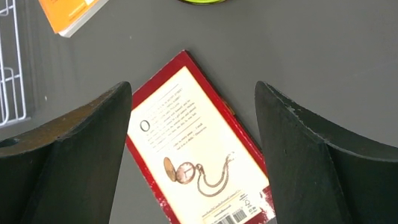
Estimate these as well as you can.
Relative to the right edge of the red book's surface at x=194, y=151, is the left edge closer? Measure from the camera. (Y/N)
N
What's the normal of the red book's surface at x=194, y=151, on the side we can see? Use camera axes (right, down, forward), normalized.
[-0.34, 0.07, -0.94]
